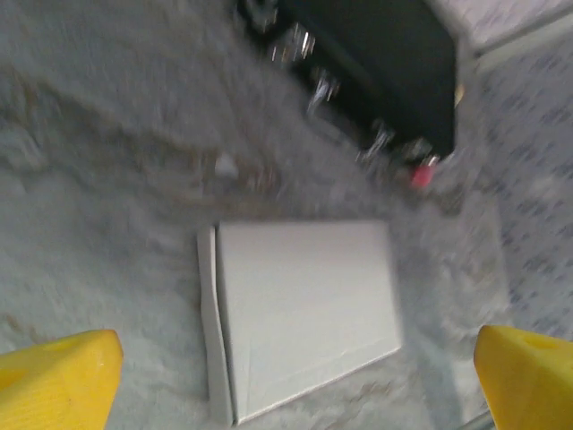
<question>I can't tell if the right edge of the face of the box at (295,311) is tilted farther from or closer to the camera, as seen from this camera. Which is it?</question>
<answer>Farther.</answer>
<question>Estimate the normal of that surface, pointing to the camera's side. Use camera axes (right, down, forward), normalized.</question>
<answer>x=0.63, y=-0.17, z=-0.76</answer>
